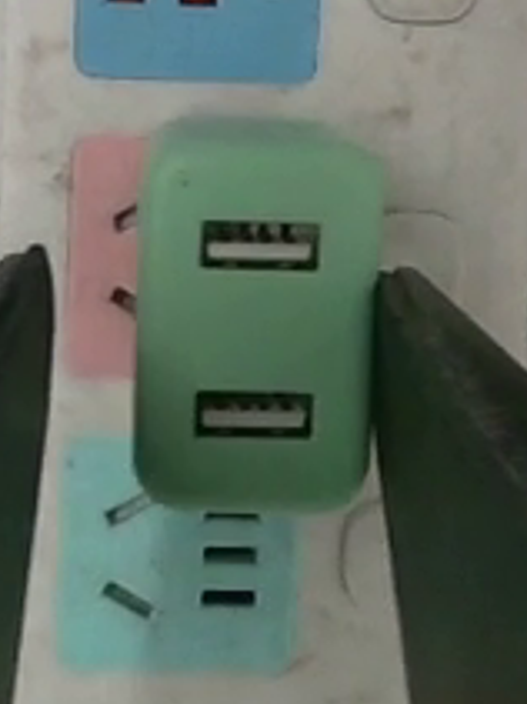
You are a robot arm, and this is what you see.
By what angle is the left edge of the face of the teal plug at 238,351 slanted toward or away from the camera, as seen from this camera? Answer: 0 degrees.
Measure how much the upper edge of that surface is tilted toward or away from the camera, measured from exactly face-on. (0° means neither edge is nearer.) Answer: 17 degrees toward.
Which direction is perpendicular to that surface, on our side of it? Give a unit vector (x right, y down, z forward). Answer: [0.01, 0.29, -0.96]
